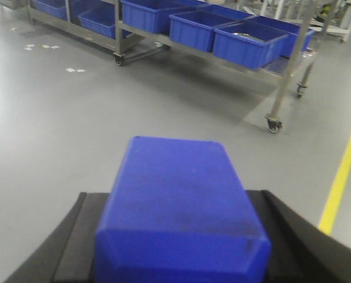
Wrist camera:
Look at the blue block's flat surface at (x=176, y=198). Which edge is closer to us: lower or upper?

the lower edge

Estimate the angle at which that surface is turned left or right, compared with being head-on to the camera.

right by 6 degrees

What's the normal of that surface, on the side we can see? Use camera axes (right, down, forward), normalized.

x=0.06, y=-0.90, z=-0.43

